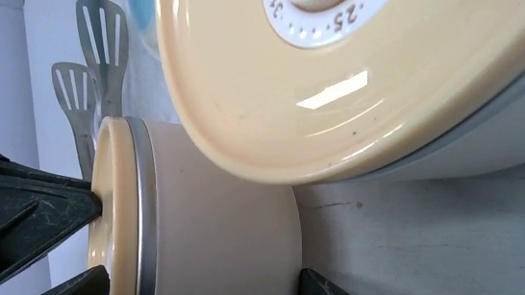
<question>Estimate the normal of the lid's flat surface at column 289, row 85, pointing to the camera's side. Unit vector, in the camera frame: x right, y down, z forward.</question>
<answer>[-0.74, -0.20, -0.64]</answer>
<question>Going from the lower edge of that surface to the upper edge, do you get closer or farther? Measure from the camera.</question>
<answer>Farther</answer>
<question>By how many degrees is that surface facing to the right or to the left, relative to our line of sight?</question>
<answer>Left by 47°</answer>
